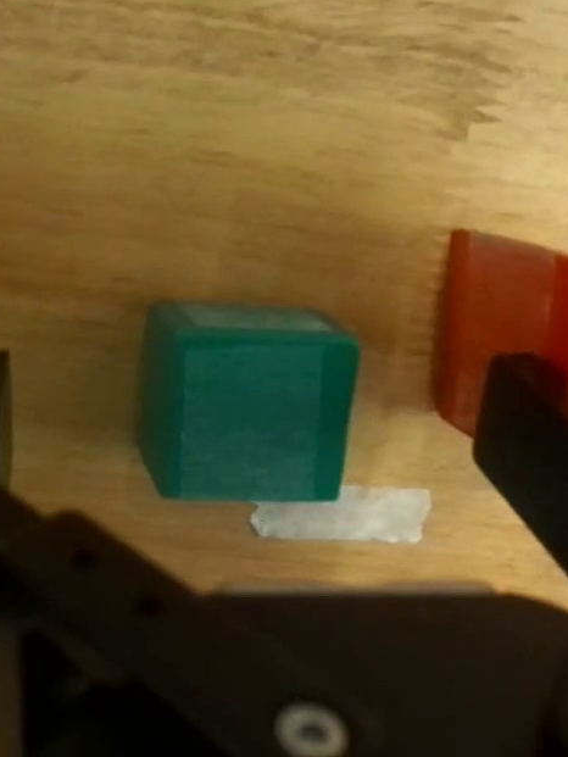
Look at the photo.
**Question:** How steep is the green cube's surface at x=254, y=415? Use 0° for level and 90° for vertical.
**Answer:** 2 deg.

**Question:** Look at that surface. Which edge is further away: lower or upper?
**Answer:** The lower edge.

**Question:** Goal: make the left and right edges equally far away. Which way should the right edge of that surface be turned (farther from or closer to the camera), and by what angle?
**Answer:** Turn it closer to the camera by 16 deg.

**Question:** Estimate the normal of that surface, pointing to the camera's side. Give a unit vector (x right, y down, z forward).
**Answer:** x=0.29, y=0.30, z=-0.91

